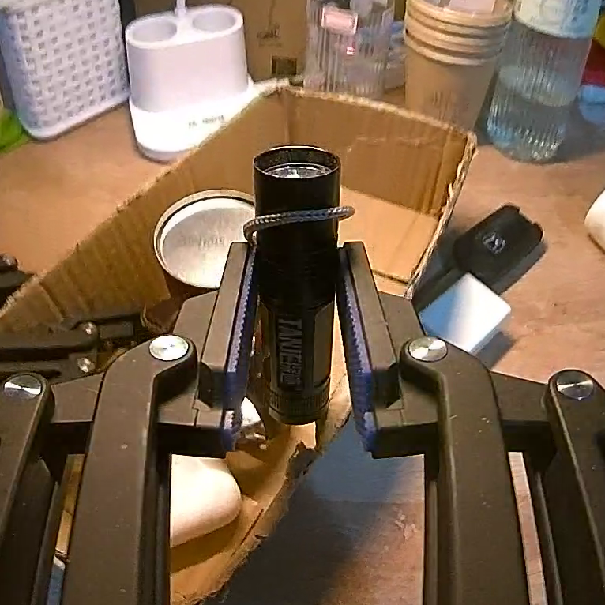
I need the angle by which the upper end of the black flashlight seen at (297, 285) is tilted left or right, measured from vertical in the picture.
Left by 1°
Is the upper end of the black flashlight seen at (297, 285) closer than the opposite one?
Yes
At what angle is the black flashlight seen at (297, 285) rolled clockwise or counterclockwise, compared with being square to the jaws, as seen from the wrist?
Counterclockwise by 1°
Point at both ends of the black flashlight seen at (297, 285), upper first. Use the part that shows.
(294, 144) and (300, 425)
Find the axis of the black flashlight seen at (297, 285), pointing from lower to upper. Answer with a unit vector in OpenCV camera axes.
(-0.02, -0.85, -0.52)
